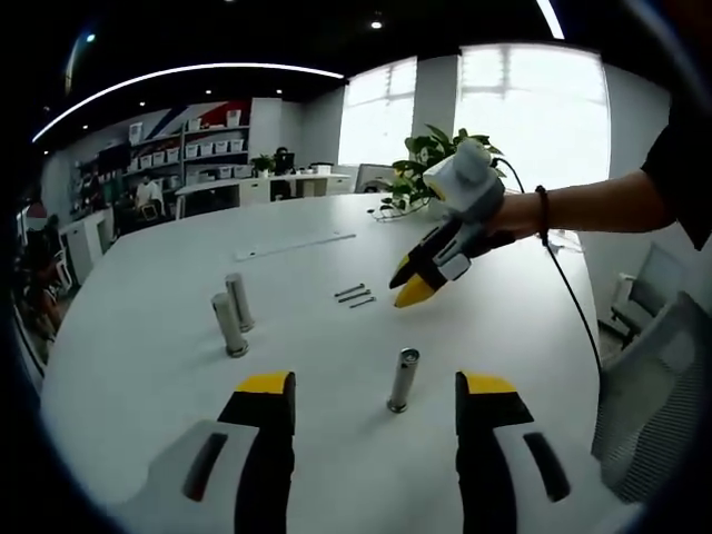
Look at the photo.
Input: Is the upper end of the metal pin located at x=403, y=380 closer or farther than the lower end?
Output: closer
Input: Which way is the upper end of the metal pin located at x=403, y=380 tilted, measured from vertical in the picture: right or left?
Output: right
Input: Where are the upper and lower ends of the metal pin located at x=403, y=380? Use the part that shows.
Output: x=411, y=348 and x=395, y=412
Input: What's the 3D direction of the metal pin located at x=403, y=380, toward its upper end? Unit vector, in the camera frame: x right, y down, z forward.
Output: x=0.03, y=-0.91, z=-0.41
